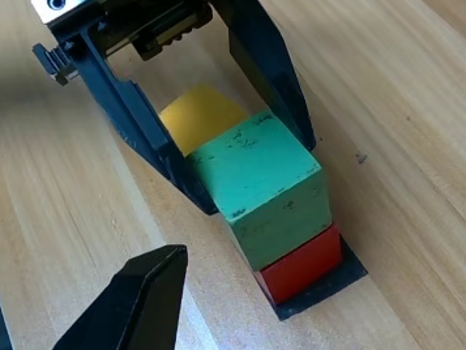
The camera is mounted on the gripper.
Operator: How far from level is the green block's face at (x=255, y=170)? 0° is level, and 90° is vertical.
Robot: 3 deg.
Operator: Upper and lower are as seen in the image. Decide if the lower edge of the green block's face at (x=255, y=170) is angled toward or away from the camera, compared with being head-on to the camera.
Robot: Toward.
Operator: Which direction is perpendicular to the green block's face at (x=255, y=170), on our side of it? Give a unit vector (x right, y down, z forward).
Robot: [-0.23, -0.61, -0.76]
